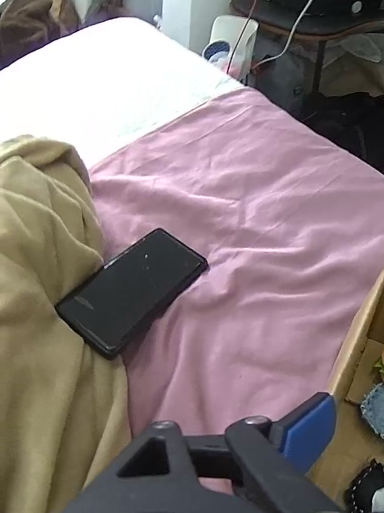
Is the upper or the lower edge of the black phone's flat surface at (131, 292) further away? Upper.
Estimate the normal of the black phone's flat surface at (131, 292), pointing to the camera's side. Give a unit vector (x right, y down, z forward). [0.13, -0.76, -0.63]
